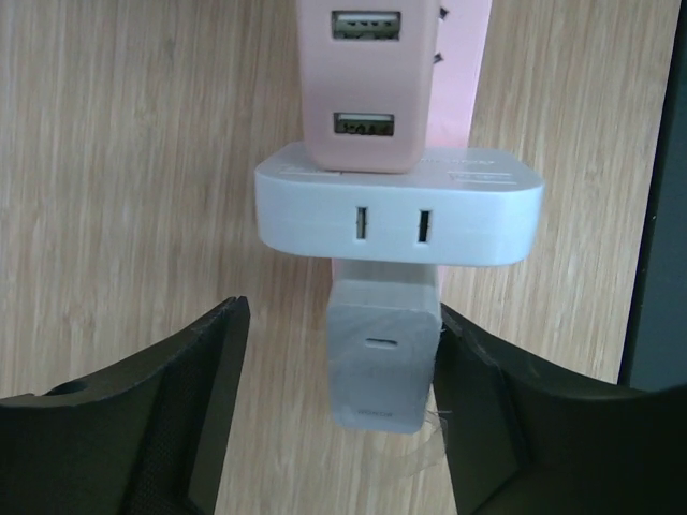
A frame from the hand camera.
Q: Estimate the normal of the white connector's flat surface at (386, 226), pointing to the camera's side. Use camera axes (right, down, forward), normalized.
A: x=-0.13, y=0.36, z=-0.93
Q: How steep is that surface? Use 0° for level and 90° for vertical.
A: 19°.
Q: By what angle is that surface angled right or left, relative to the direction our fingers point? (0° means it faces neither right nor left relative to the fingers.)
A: Left by 9°.
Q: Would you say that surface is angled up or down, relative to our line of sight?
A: Down.
